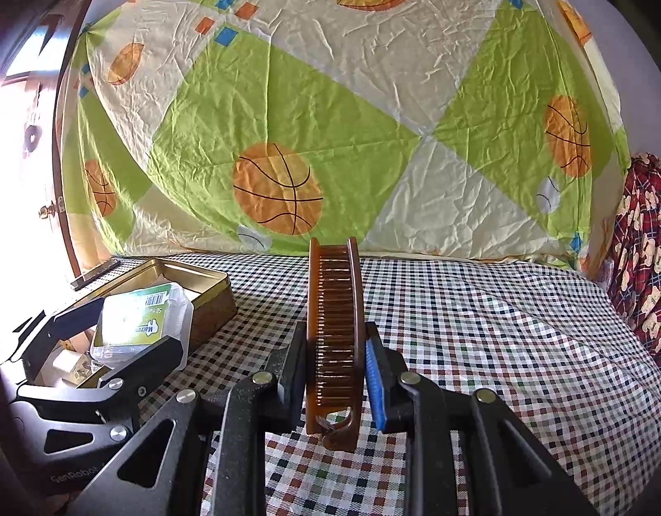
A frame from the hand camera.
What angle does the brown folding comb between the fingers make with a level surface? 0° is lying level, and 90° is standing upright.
47°.
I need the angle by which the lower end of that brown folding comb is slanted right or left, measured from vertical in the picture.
0°.
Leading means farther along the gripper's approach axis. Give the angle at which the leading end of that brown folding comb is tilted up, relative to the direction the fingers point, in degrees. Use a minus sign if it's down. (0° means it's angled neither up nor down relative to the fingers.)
56
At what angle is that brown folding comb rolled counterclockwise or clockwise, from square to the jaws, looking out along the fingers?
0°.
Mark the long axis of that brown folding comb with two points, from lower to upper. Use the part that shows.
(335,452) and (335,237)
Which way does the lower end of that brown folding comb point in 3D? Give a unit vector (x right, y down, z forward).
(-0.01, 0.94, -0.35)
